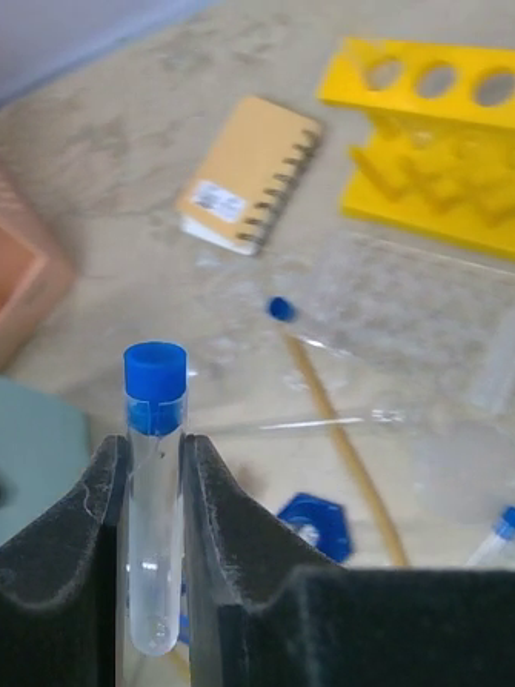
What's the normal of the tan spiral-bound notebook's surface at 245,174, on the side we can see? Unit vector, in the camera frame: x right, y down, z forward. [-0.47, -0.25, -0.85]
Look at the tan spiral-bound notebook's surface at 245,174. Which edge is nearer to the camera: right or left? The right edge
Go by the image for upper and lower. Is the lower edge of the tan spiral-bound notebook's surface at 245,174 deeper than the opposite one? No
